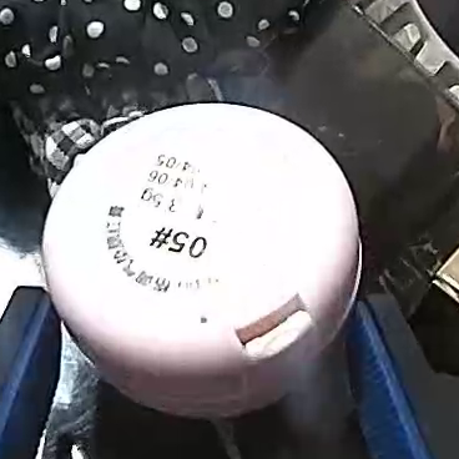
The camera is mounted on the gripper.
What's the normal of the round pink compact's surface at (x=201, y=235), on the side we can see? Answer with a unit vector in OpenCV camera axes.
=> [-0.01, -0.49, -0.87]
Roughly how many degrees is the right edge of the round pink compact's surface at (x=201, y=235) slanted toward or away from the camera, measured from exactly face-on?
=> 3° toward
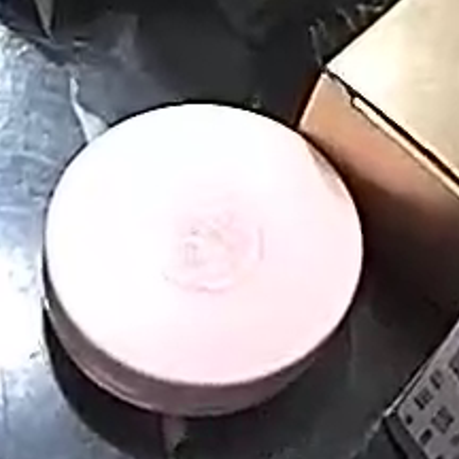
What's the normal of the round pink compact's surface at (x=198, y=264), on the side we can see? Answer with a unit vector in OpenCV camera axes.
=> [0.10, -0.40, -0.91]
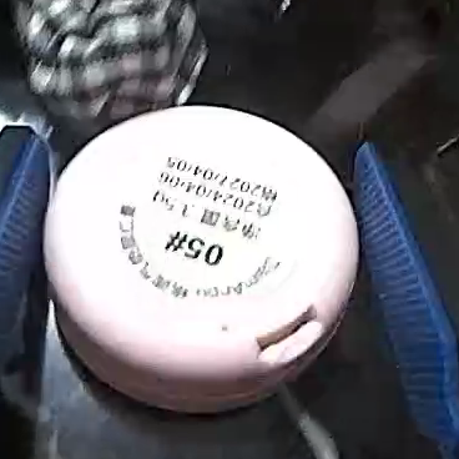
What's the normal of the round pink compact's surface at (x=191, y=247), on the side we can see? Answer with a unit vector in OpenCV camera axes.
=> [0.09, -0.33, -0.94]
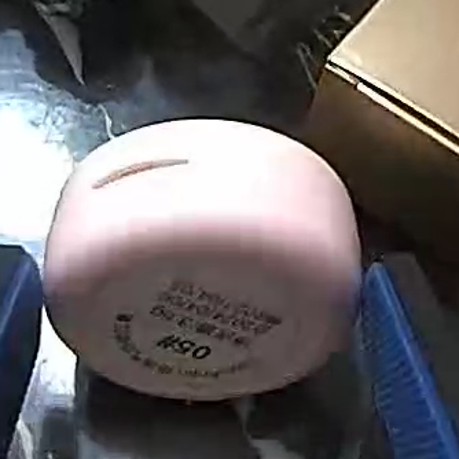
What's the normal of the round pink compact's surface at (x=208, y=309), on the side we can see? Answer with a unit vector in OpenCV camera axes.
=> [0.02, 0.75, -0.66]
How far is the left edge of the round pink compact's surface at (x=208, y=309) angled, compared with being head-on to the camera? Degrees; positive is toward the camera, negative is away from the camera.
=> 0
